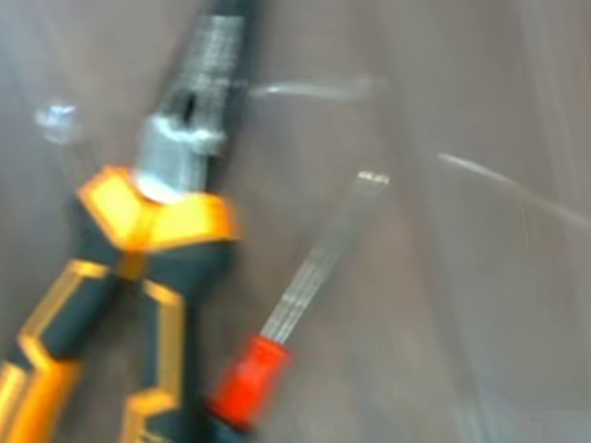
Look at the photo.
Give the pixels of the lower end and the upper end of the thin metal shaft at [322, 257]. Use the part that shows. [270, 340] and [377, 171]
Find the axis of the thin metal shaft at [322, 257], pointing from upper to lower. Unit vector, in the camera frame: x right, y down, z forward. [-0.53, 0.85, 0.07]
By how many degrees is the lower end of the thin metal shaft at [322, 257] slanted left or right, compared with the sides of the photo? 33 deg left.
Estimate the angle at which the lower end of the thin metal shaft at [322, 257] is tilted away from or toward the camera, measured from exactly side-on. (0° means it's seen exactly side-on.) 5 deg away.
